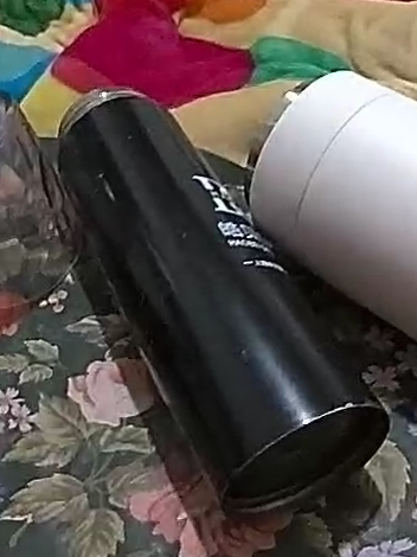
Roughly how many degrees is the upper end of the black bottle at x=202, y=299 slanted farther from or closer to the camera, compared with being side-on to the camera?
43° farther

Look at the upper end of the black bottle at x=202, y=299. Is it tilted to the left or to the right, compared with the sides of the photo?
left

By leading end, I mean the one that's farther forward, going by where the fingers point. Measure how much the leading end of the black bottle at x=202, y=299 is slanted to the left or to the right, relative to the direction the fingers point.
28° left

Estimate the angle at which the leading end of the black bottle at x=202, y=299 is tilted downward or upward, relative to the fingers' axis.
25° up

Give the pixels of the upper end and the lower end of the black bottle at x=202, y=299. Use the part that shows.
x=85, y=101 and x=323, y=493

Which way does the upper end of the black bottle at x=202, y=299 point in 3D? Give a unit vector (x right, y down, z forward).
[-0.41, -0.66, 0.63]

